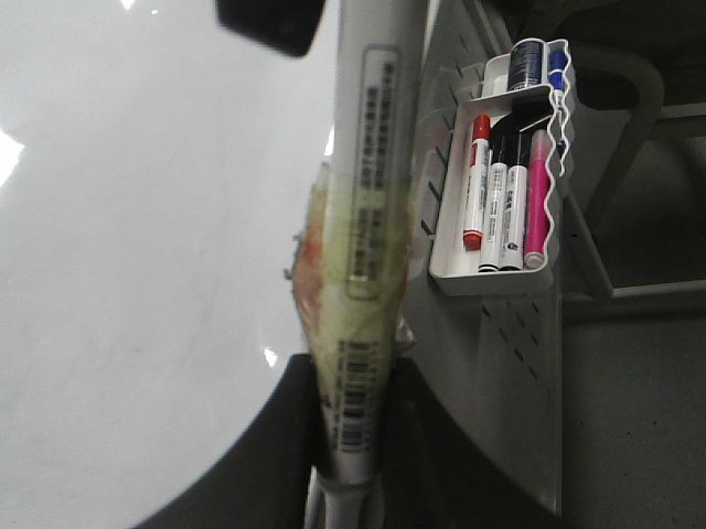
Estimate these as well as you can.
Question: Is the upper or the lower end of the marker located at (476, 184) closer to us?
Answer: the lower end

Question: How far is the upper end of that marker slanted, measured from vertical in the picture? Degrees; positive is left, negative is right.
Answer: -4

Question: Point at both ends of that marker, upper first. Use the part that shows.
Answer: (482, 115) and (472, 251)

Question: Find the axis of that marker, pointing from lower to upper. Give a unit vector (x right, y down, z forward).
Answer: (0.19, -0.81, 0.56)

